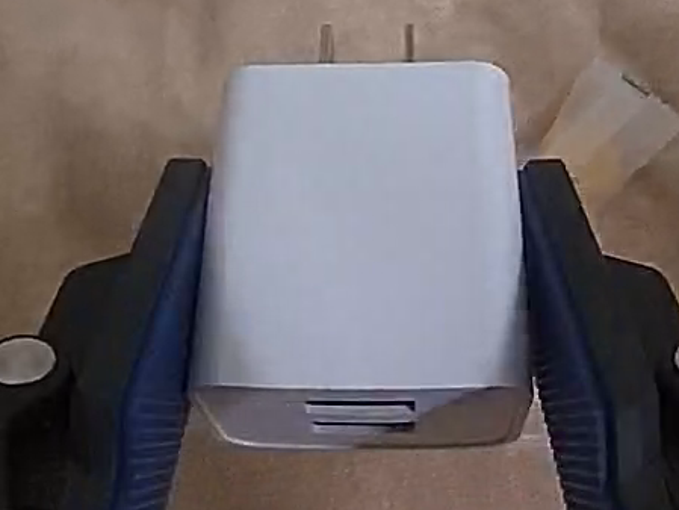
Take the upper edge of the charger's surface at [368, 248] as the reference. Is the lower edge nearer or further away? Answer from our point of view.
Nearer
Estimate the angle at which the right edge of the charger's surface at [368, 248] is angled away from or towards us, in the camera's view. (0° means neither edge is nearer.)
2° towards
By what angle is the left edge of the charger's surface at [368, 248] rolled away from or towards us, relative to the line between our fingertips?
2° away
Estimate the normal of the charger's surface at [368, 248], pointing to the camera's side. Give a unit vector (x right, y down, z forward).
(-0.05, -0.39, -0.92)
